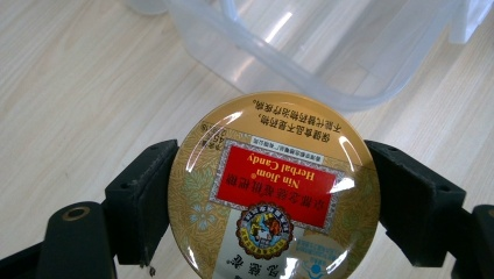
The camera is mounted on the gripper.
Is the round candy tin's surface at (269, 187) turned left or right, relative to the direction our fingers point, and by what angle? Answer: 0 deg
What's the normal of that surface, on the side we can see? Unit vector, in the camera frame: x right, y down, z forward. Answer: [-0.01, -0.09, -1.00]
